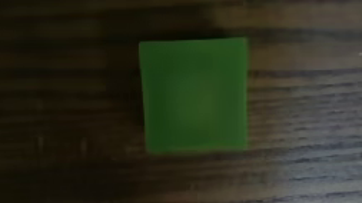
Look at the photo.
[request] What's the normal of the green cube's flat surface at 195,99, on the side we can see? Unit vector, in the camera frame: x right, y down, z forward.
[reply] x=0.02, y=0.06, z=-1.00
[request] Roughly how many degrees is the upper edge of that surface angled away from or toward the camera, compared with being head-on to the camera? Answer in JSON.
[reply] {"direction": "toward", "degrees": 3}
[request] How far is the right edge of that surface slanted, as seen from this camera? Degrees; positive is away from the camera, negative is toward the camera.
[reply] 3
